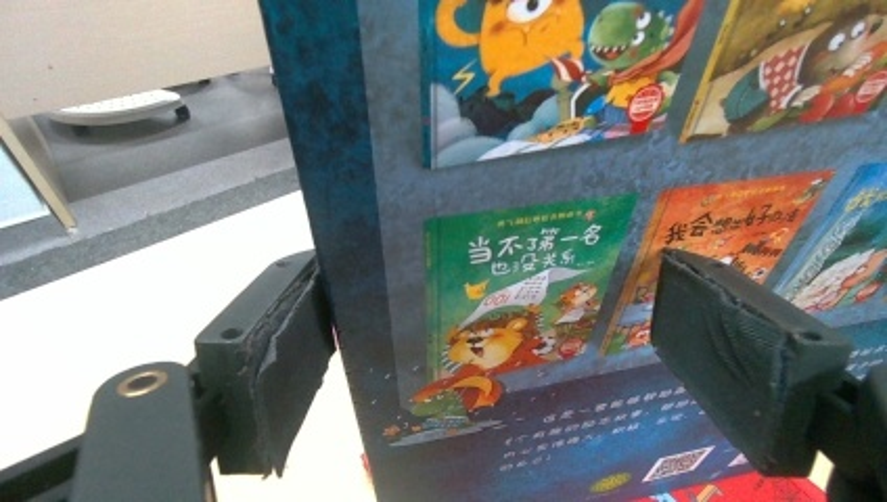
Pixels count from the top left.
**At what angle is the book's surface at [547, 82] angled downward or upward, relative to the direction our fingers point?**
downward by 19°

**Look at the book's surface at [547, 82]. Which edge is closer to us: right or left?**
the left edge

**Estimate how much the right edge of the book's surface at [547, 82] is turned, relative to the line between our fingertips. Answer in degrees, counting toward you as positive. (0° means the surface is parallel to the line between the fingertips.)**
-12

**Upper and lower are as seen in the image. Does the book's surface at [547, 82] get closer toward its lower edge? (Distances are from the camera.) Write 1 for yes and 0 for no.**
0

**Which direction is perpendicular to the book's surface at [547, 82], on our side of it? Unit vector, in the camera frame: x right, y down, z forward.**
[0.20, 0.58, -0.79]

